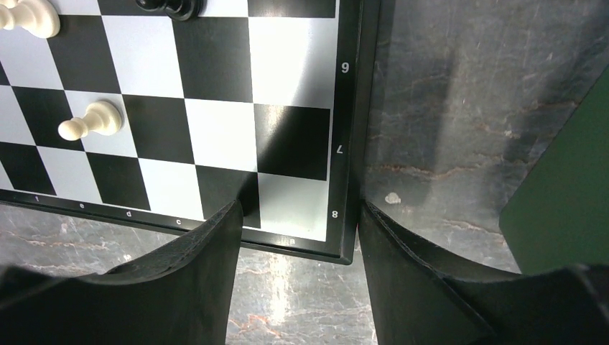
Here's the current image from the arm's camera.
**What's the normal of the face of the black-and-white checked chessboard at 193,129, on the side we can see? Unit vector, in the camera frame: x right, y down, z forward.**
x=-0.21, y=0.43, z=-0.88

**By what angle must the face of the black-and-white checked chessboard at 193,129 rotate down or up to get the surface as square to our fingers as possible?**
turn it 24 degrees down

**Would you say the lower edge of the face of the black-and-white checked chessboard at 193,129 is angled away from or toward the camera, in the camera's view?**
away

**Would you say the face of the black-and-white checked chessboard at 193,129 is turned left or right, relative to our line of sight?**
left

